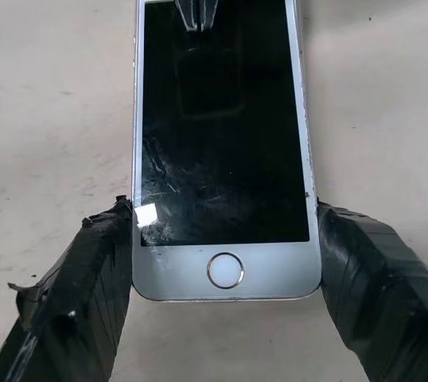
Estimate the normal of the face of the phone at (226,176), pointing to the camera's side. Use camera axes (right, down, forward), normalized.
(-0.04, -0.22, -0.97)

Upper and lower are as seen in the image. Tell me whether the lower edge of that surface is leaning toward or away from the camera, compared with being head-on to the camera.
toward the camera

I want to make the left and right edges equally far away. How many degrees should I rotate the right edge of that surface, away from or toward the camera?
0°

